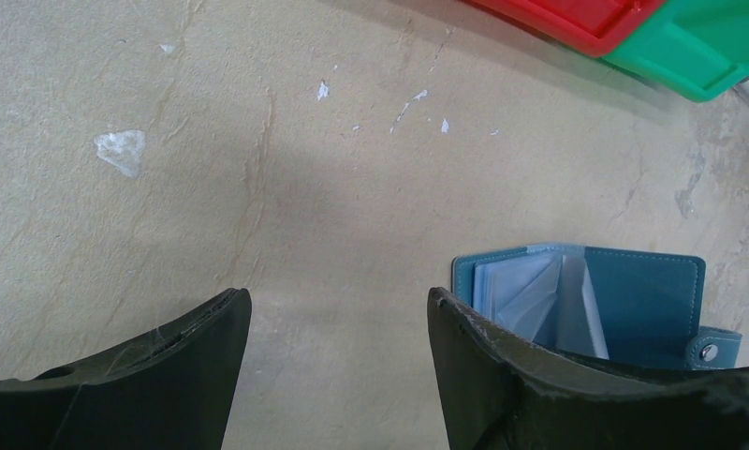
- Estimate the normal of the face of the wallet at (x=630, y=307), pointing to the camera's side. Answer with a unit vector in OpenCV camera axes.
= (-0.48, -0.14, -0.87)
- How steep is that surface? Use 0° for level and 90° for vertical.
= 61 deg
